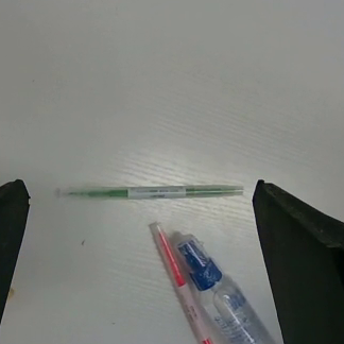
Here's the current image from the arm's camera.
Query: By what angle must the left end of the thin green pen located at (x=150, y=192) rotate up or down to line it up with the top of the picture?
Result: turn it up by 1°
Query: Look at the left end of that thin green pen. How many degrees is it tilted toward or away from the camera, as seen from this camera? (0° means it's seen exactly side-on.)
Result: toward the camera by 12°
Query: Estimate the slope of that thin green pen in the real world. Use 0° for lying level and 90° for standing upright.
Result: 1°
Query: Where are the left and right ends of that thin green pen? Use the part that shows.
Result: (x=56, y=193) and (x=242, y=190)
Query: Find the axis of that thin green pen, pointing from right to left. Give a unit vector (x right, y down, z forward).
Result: (-0.97, 0.01, -0.26)
